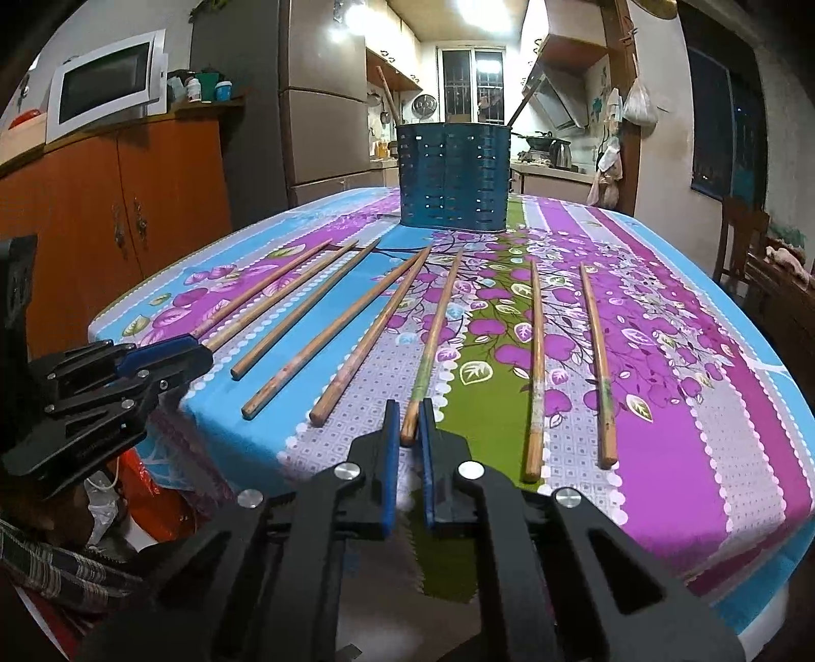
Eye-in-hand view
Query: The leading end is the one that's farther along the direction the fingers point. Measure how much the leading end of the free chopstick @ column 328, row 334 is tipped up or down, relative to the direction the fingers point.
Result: 20° up
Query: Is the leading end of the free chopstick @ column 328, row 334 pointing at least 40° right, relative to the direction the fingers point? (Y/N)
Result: N
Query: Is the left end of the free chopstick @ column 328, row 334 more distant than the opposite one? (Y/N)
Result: N
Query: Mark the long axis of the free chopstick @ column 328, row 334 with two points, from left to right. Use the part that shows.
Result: column 243, row 416 and column 417, row 255
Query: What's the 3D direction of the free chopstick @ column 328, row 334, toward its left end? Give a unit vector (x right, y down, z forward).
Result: x=-0.40, y=0.51, z=-0.76
